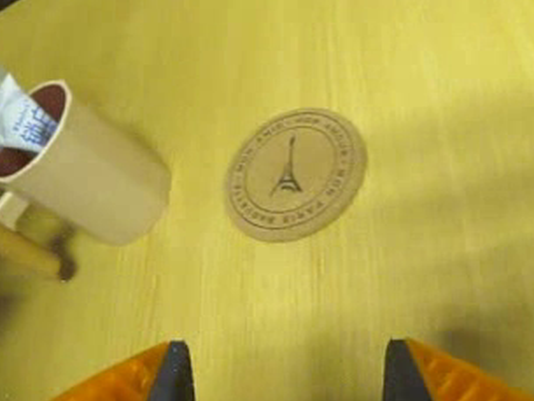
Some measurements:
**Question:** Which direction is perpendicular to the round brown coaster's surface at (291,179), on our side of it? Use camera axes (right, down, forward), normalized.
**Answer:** [-0.51, -0.42, -0.76]

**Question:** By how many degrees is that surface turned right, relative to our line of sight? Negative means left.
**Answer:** -32

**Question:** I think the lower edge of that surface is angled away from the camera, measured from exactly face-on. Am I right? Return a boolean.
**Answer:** false

